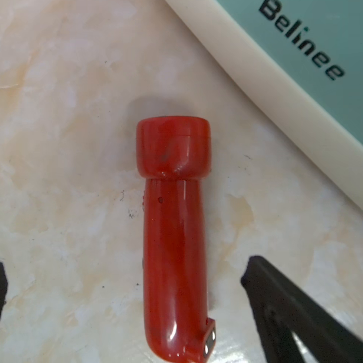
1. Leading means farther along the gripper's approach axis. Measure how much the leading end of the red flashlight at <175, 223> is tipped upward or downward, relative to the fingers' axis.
up by 58 degrees
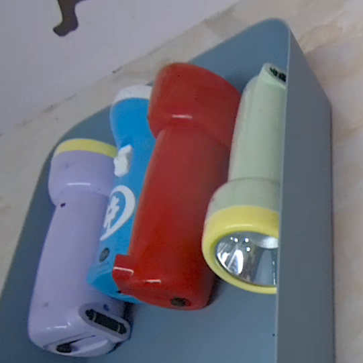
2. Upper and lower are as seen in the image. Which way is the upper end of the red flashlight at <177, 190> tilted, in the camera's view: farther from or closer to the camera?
farther
